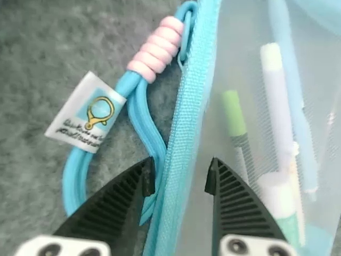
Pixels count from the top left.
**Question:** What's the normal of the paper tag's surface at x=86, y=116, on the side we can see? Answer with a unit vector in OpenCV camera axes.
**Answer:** x=0.44, y=0.24, z=-0.86

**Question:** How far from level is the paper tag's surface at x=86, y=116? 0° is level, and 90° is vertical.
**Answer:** 11 degrees

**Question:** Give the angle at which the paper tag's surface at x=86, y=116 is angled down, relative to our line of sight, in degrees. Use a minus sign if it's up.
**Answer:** 12

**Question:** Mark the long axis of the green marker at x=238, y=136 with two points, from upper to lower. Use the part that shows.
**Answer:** x=228, y=90 and x=250, y=184

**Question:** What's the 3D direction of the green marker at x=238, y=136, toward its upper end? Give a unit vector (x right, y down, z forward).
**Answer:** x=-0.27, y=-0.95, z=-0.16

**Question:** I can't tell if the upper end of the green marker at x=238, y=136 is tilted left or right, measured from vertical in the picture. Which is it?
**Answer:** left

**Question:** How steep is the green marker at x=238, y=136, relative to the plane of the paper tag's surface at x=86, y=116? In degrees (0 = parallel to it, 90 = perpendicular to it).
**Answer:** 12 degrees

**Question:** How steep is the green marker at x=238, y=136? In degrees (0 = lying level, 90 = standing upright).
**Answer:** 3 degrees

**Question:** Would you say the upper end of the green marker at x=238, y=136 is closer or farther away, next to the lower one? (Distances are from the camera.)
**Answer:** closer

